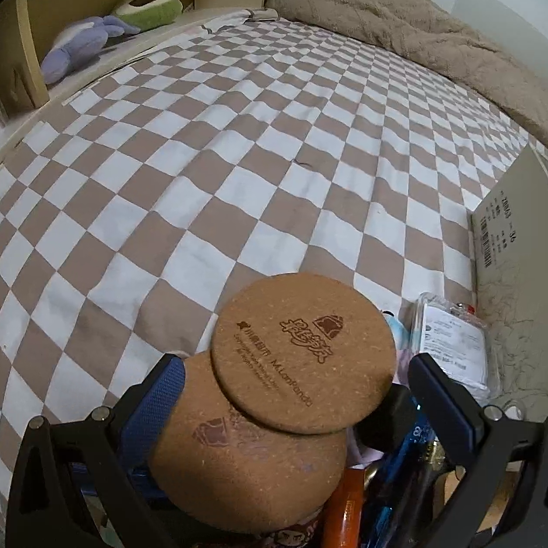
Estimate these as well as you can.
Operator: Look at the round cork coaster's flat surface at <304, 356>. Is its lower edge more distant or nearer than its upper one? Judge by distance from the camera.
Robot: Nearer.
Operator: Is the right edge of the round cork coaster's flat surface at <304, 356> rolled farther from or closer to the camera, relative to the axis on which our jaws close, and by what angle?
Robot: 5° farther from the camera.
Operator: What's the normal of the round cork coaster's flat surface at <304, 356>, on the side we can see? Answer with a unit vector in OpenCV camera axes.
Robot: [0.05, -0.71, -0.70]
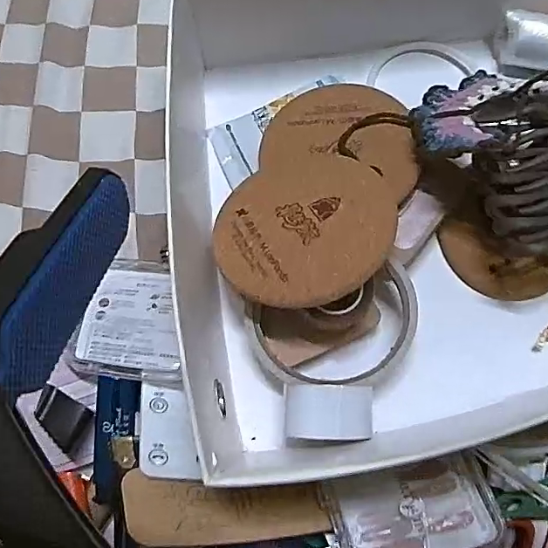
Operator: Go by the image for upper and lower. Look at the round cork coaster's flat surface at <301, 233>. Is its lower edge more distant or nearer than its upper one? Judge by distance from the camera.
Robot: Nearer.
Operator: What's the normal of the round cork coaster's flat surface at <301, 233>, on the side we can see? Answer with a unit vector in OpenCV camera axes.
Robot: [-0.23, -0.51, -0.83]
